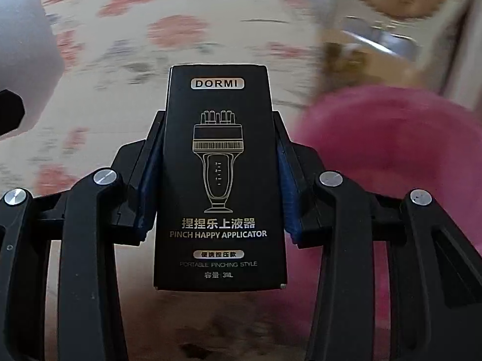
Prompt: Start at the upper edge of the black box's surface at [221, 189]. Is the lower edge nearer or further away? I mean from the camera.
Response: Nearer

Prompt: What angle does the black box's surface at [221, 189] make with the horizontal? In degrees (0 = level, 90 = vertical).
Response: 19 degrees

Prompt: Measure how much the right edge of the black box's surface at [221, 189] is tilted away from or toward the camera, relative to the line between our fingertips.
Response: 3 degrees toward

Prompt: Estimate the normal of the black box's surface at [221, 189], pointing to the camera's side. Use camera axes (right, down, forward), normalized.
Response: [0.02, -0.27, -0.96]

